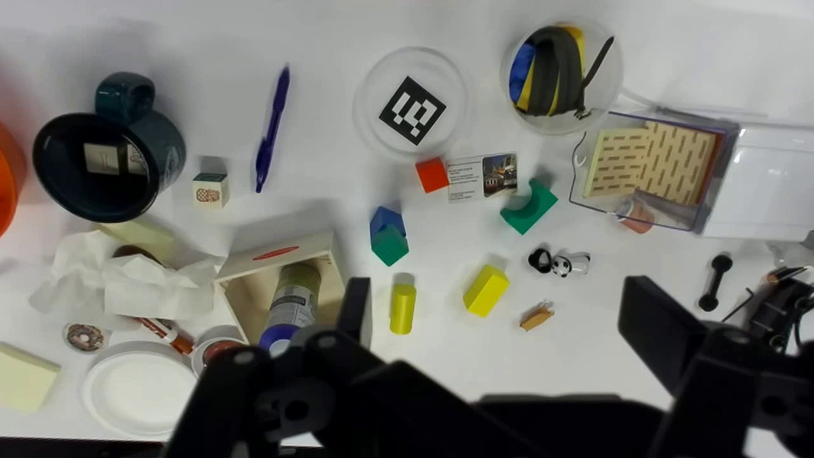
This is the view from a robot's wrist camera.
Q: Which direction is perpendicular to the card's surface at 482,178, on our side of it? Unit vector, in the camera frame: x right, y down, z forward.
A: (0.10, 0.40, -0.91)
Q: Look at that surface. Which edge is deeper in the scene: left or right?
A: right
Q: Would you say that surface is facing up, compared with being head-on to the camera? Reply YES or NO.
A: NO
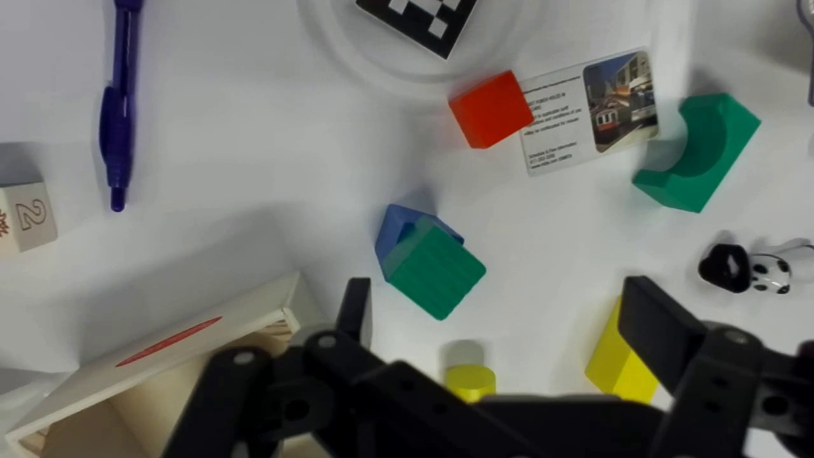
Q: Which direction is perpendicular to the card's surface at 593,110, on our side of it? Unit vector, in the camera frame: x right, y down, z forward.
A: (0.15, 0.21, -0.97)
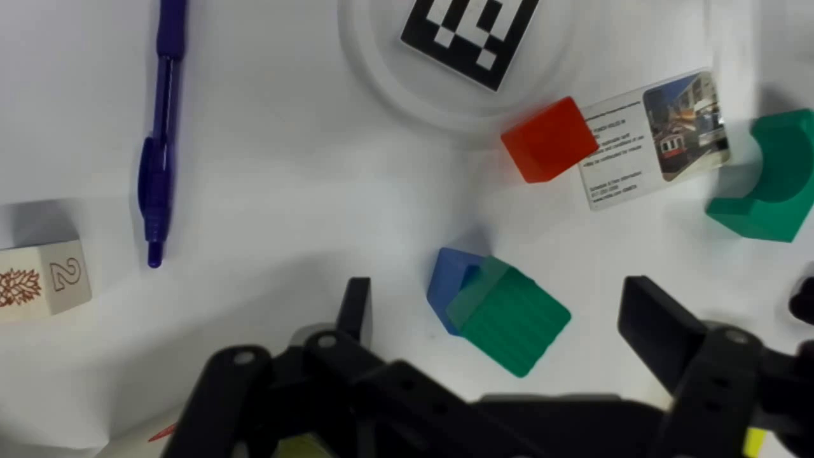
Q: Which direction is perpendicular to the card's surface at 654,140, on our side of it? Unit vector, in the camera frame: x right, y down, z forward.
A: (0.11, 0.10, -0.99)
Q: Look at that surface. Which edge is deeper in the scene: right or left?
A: right
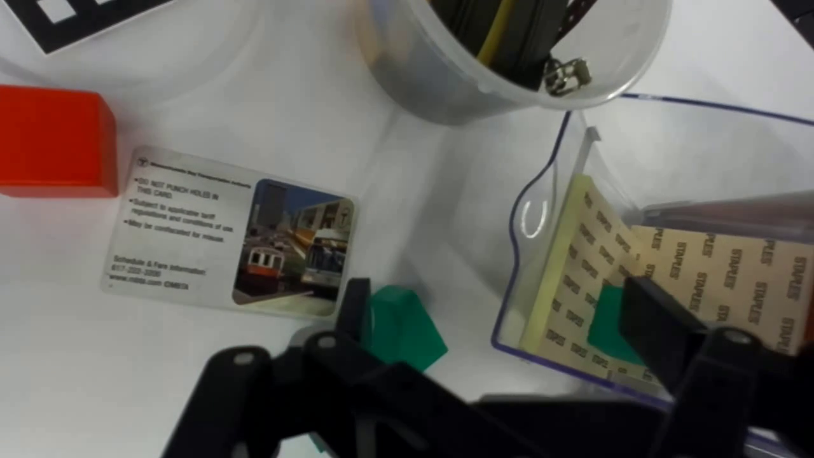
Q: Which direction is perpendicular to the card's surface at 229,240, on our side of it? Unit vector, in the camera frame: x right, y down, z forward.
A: (0.40, -0.03, -0.92)
